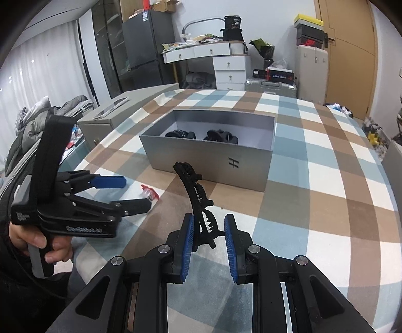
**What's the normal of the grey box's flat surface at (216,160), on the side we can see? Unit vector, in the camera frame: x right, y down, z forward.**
[-0.41, 0.62, -0.67]

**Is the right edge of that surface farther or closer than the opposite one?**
Closer

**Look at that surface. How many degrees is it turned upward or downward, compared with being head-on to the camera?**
Down by 39°

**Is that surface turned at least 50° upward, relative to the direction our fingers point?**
No

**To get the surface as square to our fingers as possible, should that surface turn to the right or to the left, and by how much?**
Turn it right by 25°

